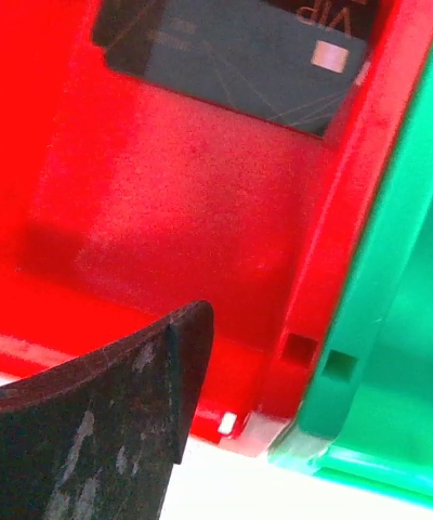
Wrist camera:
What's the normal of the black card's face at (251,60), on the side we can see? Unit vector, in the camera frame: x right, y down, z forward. [-0.22, 0.15, -0.96]
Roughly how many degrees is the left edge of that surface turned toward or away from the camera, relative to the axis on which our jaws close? 2° toward
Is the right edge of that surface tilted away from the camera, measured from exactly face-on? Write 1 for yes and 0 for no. 0
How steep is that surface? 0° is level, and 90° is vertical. 1°
